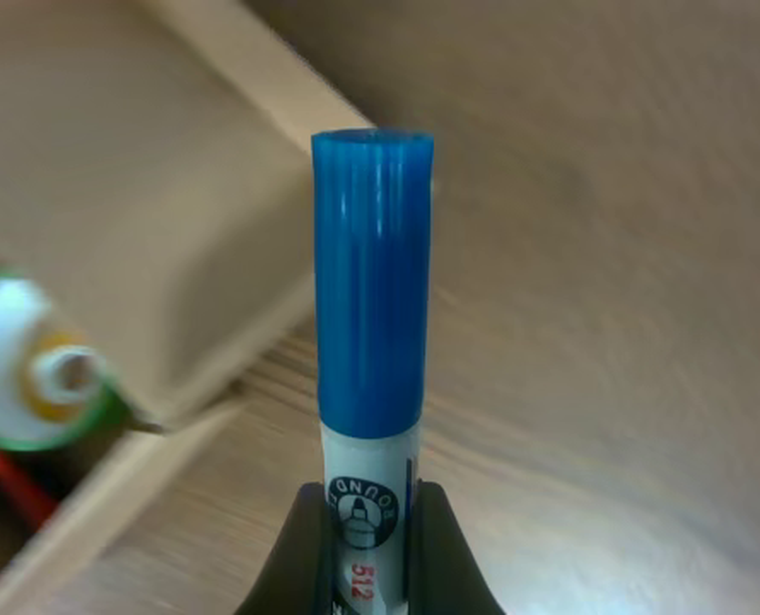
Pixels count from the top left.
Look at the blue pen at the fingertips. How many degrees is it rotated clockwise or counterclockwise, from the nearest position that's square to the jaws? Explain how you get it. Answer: Ends: upper 375,130; lower 366,614
Axis, lower to upper (right, down, forward): x=0.02, y=-0.96, z=-0.27
Fingers: x=0.00, y=-0.42, z=0.91
Result: 1 deg clockwise.
